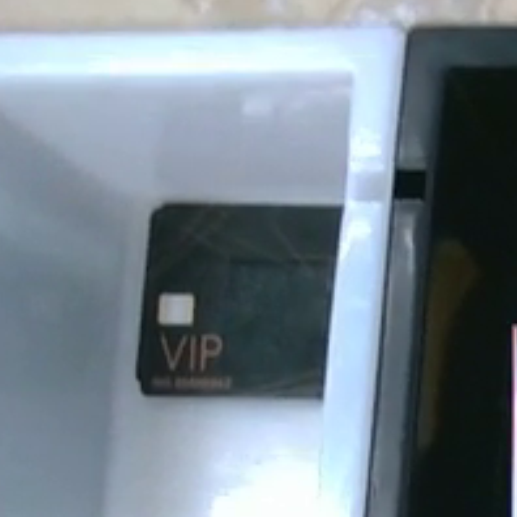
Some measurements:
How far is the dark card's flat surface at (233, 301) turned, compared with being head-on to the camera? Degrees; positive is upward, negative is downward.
12
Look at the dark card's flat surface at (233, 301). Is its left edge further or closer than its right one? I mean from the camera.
further
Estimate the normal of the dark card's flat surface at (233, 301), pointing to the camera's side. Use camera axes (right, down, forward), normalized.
x=-0.45, y=-0.23, z=-0.87
